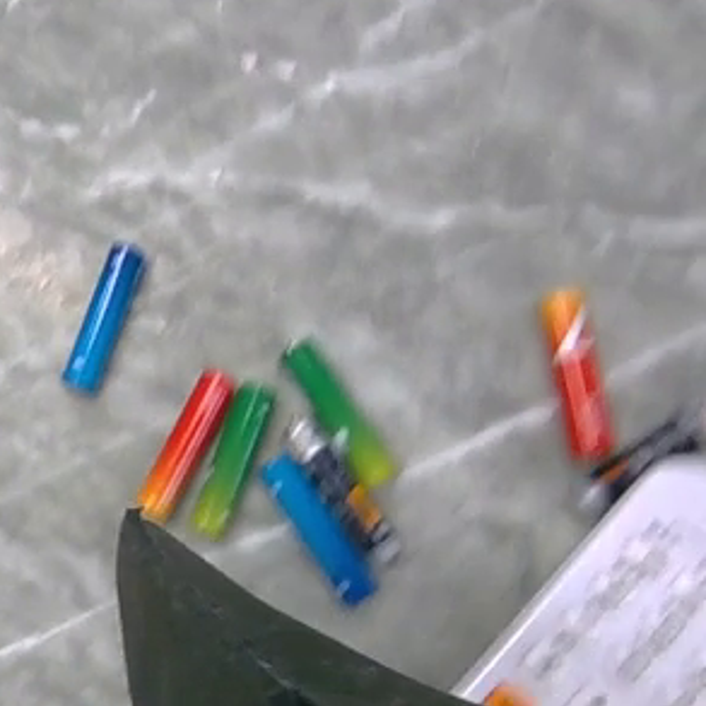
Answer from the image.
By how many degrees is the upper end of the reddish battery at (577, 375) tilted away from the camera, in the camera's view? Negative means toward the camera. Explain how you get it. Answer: Ends: upper (559, 290); lower (596, 461)
Axis, lower to upper (right, down, forward): (-0.18, -0.97, 0.16)
Result: 6
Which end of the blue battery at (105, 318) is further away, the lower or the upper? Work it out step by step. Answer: Ends: lower (77, 390); upper (133, 245)
Axis, upper to lower (right, down, forward): (-0.31, 0.92, -0.25)
Result: upper
